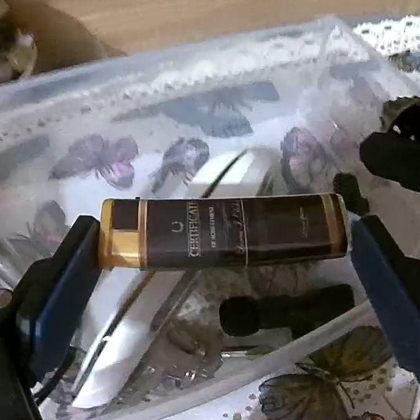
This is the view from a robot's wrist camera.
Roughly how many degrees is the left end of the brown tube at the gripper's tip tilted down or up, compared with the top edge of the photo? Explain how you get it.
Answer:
Ends: left (x=98, y=234); right (x=346, y=225)
Result: down by 2 deg
